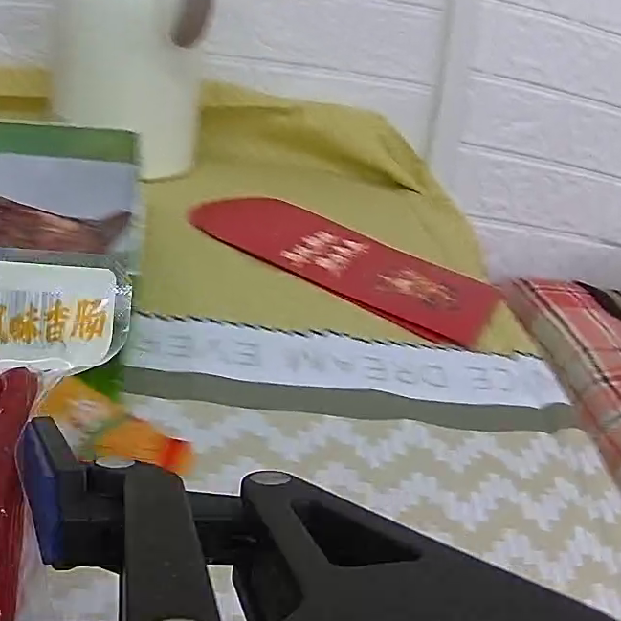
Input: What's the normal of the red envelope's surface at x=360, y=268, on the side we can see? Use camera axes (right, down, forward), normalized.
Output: [0.19, -0.86, -0.48]
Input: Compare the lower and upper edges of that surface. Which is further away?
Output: upper
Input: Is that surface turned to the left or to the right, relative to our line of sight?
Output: right
